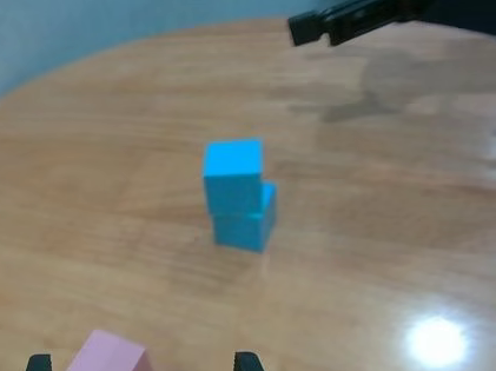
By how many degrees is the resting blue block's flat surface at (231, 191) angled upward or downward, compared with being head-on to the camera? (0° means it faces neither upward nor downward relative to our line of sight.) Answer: 44° down
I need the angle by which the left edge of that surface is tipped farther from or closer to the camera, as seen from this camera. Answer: 5° farther
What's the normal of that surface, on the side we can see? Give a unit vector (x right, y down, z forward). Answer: (-0.04, 0.68, -0.73)
